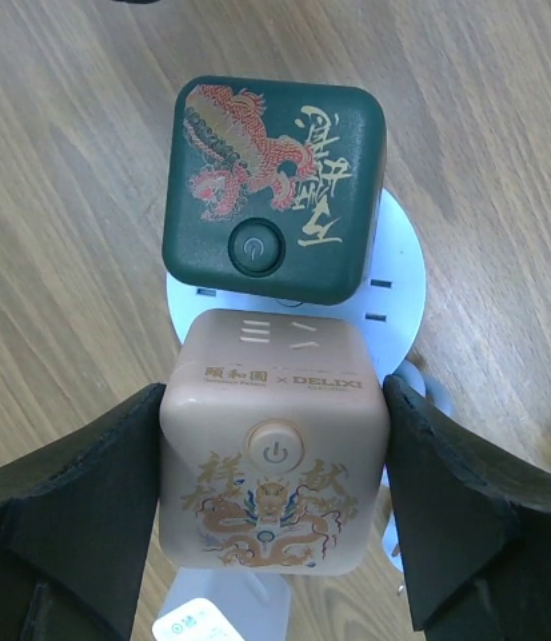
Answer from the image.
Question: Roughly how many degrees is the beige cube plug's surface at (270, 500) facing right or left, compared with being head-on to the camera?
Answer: 0°.

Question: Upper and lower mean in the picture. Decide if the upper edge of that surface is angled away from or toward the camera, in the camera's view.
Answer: Toward.

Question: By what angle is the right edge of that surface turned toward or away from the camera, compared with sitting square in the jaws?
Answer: Away by 2°.

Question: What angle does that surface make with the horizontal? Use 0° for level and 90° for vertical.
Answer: 13°.

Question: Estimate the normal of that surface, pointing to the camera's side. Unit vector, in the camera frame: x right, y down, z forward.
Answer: [0.00, 0.38, -0.92]

